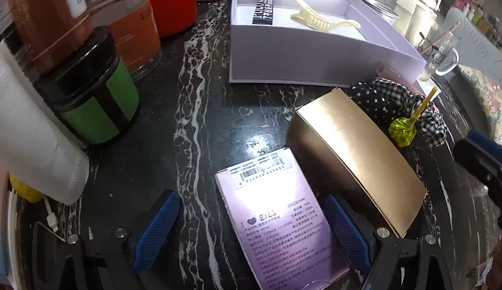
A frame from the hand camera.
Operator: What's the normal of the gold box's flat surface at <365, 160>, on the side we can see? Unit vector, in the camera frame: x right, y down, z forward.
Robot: (0.03, -0.47, -0.88)
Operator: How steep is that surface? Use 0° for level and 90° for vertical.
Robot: 1 degree.
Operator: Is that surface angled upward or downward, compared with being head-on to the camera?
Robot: Up.
